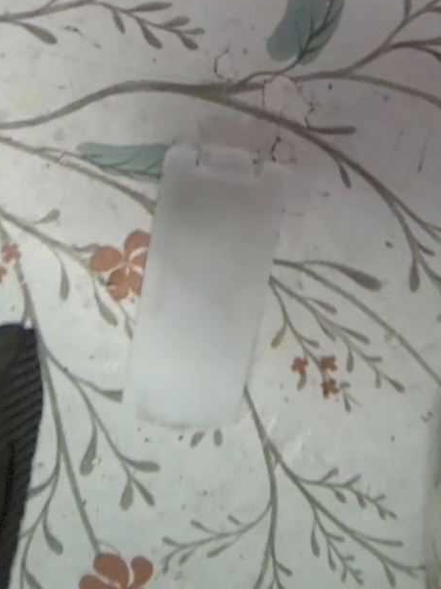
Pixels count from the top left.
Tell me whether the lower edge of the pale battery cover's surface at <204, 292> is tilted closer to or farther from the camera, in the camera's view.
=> Farther from the camera
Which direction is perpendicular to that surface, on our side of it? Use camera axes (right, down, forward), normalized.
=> (0.03, 0.54, -0.84)
